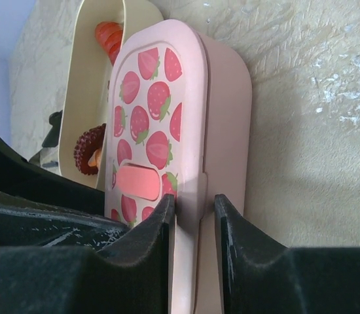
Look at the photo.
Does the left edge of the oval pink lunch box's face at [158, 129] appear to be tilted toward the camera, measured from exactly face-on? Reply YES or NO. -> NO
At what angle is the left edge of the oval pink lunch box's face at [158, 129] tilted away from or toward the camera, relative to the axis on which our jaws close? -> 46 deg away from the camera
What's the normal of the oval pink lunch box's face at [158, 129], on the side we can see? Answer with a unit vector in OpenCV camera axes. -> (-0.76, -0.01, -0.65)
